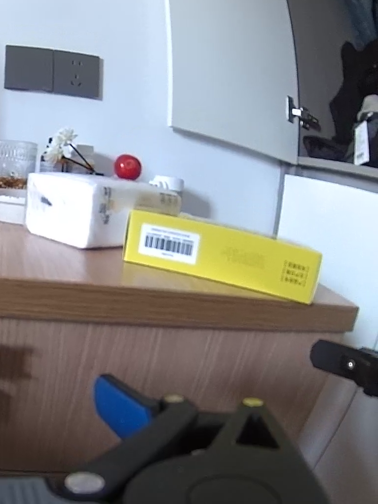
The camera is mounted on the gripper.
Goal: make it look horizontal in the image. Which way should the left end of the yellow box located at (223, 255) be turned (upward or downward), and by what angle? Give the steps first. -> Ends: left (126, 233); right (317, 282)
Result: Turn it downward by 15 degrees
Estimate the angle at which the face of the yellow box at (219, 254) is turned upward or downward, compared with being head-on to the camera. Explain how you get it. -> Normal (right, down, forward): [0.03, 0.16, -0.99]
Result: Downward by 10 degrees
